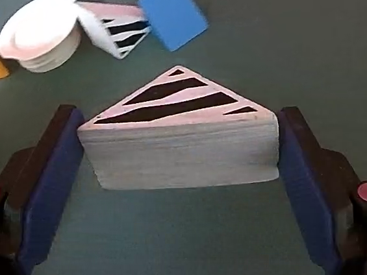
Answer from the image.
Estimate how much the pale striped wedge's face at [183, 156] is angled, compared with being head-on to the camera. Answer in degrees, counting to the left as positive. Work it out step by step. Normal (right, down, forward): [-0.03, 0.65, -0.76]
Result: 3
